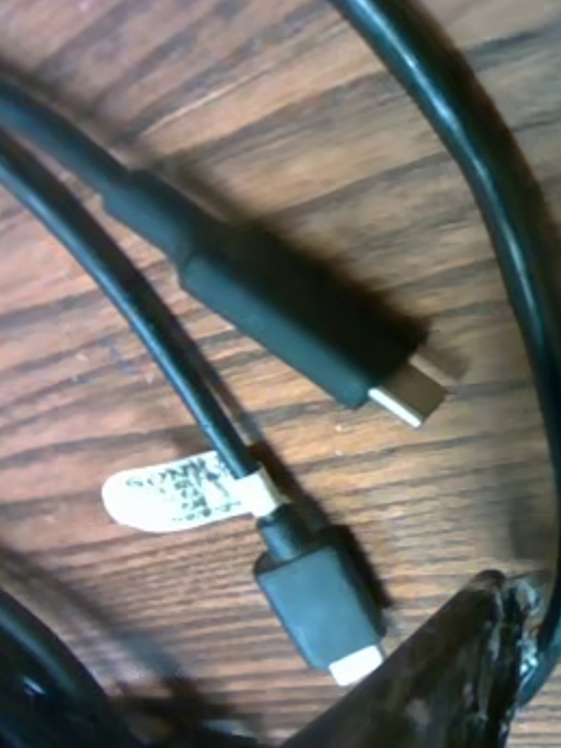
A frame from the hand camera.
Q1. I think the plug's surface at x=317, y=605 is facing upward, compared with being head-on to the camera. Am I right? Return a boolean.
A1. False

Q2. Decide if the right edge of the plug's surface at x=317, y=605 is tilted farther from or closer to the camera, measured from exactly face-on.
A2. Closer to the camera

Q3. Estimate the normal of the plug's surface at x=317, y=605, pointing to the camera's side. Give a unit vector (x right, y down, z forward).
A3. [-0.30, 0.40, -0.87]

